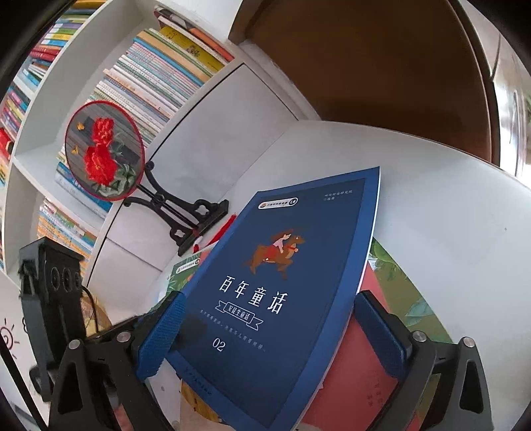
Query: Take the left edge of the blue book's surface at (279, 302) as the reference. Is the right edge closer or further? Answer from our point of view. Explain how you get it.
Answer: Normal (right, down, forward): [-0.53, -0.68, -0.51]
Result: closer
